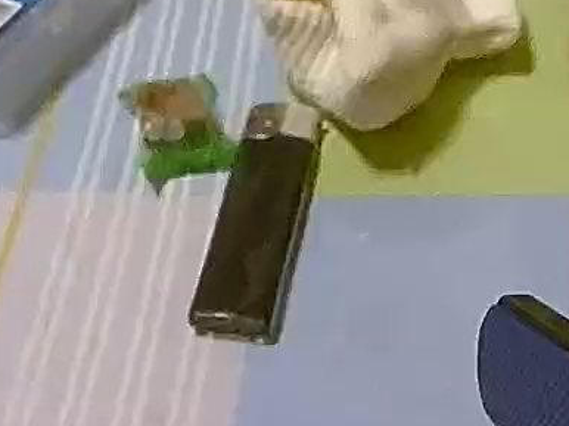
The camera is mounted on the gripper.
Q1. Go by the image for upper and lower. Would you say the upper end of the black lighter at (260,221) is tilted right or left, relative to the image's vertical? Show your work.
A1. Ends: upper (290,101); lower (230,340)
Result: right

